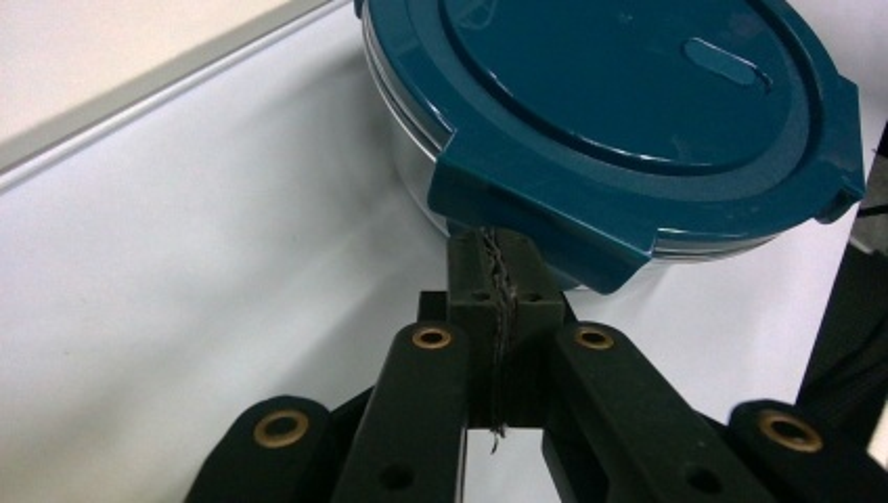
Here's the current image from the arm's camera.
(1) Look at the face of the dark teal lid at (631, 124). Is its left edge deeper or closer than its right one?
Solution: closer
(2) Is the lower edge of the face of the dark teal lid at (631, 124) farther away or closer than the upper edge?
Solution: closer
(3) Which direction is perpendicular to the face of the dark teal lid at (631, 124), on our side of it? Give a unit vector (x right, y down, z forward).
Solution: x=0.16, y=-0.43, z=-0.89
